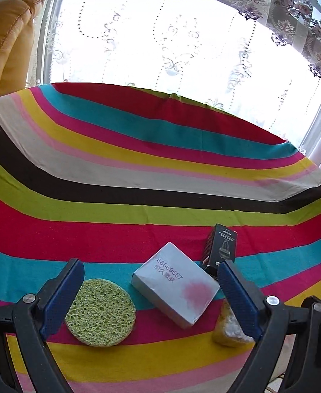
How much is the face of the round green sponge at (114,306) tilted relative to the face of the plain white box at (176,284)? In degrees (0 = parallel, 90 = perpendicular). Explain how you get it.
Normal (right, down, forward): (0.27, -0.71, -0.65)
Other normal: (0.25, -0.71, -0.66)
Result: 2 degrees
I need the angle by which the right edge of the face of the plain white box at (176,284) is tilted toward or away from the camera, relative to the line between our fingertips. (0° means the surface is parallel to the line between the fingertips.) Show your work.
Normal (right, down, forward): (0.25, -0.71, -0.66)
Line between the fingertips: (1.00, 0.01, 0.07)
Result: away by 11 degrees
